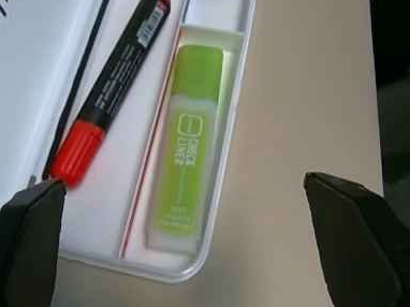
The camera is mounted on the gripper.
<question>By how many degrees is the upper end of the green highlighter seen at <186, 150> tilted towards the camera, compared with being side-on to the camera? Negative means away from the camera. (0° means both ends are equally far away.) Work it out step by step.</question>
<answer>Ends: upper <198, 45>; lower <174, 251>
Axis, lower to upper (right, down, forward): x=0.09, y=-0.91, z=0.41
Result: -26</answer>
